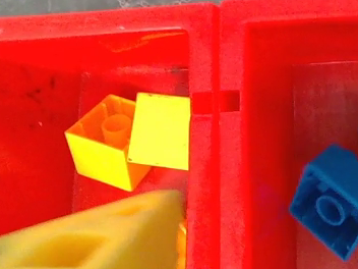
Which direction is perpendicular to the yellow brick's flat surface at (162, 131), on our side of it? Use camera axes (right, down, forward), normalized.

[-0.44, 0.02, -0.90]

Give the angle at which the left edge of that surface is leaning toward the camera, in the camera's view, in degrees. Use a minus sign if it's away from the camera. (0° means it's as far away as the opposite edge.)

-28

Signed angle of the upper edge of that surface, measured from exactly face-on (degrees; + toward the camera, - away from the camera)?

1

